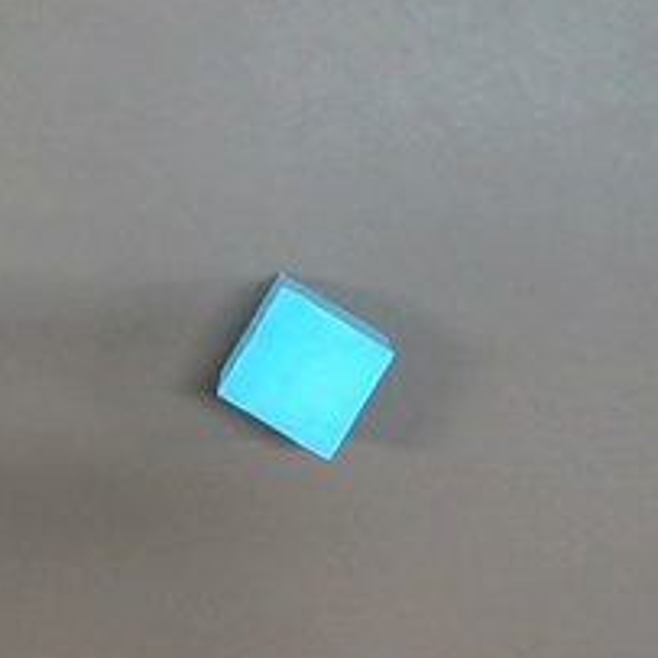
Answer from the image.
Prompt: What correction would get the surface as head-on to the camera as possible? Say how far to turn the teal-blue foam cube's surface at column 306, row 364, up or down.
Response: Turn it up by 10 degrees.

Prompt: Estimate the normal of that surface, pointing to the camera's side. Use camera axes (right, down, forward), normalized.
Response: [0.04, 0.14, -0.99]

